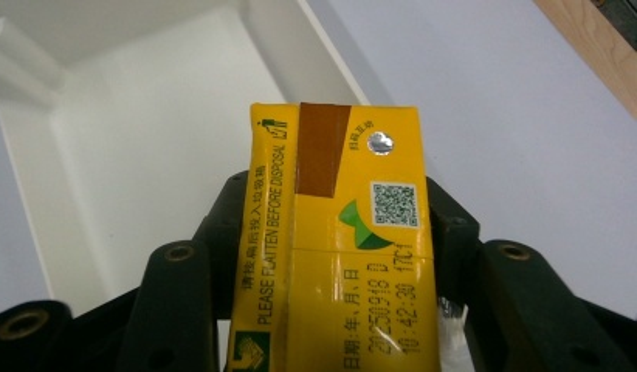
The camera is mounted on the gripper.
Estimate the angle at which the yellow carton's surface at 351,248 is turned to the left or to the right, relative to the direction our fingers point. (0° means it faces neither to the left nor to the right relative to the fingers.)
0 deg.
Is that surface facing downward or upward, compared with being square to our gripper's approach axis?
Up.
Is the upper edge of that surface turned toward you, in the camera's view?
No.
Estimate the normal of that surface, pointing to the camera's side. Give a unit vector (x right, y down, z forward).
x=0.04, y=-0.36, z=-0.93
